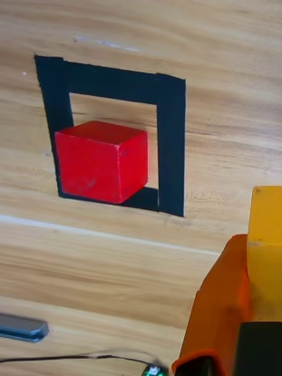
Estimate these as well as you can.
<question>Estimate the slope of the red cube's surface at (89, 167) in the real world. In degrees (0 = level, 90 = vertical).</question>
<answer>2°</answer>
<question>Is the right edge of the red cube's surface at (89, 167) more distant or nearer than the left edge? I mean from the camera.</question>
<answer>nearer</answer>
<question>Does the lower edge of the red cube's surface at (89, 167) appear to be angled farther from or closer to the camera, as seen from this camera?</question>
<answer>farther</answer>
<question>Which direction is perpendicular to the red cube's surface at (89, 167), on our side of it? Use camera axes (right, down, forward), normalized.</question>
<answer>(-0.46, 0.36, -0.81)</answer>
